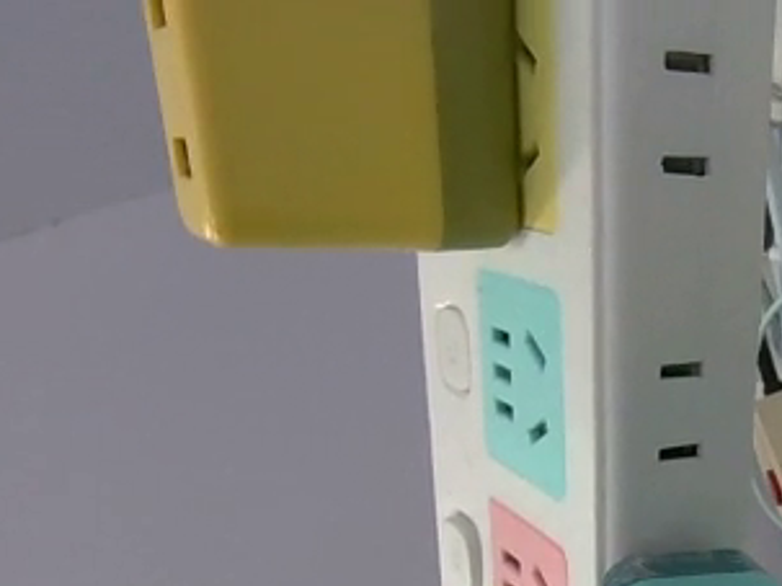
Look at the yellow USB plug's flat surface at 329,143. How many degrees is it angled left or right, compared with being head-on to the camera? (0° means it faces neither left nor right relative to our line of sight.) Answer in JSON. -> {"direction": "right", "degrees": 9}
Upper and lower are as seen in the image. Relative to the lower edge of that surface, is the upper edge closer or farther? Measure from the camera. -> Closer.
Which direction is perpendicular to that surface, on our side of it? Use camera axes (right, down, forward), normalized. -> (0.20, 0.29, -0.93)
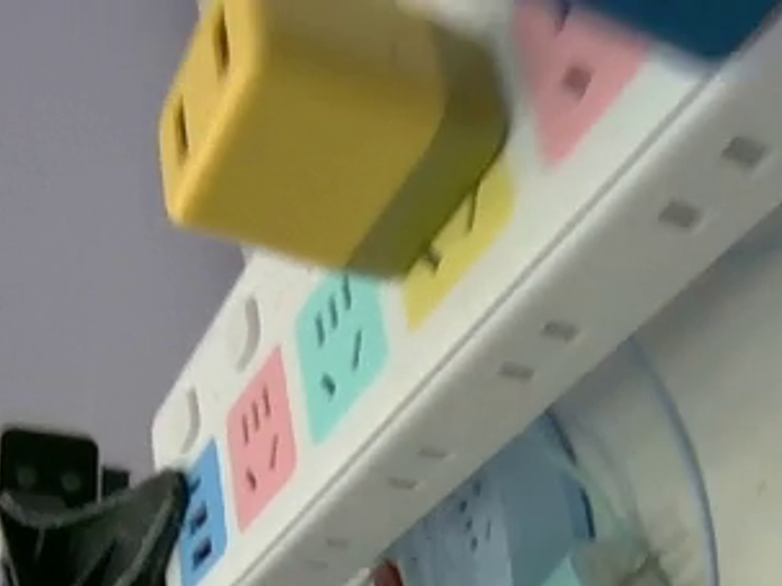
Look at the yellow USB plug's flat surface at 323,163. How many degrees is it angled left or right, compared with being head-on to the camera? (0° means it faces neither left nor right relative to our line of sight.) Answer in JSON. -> {"direction": "right", "degrees": 2}
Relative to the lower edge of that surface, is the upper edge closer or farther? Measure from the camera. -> Closer.
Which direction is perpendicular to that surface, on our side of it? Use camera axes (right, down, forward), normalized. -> (0.07, 0.72, -0.69)
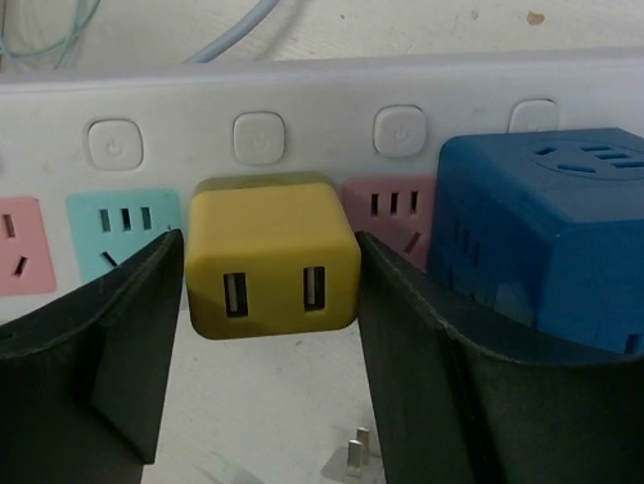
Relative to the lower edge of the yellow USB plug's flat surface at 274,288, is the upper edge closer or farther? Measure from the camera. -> Closer.
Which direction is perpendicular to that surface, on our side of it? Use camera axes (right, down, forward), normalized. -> (0.18, 0.45, -0.87)
